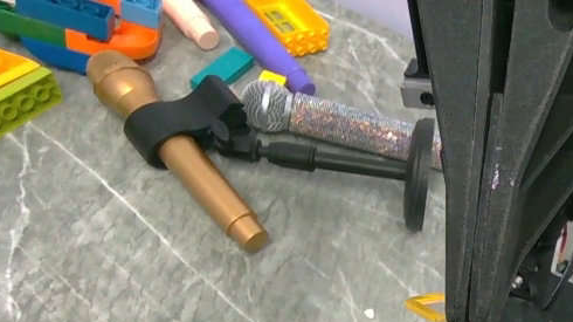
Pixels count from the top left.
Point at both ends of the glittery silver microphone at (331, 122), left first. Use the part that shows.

(242, 99) and (411, 144)

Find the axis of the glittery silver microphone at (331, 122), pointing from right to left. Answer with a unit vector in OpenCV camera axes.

(-0.98, -0.20, 0.01)

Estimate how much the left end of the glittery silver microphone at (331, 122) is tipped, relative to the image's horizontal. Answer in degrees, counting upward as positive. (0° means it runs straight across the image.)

15

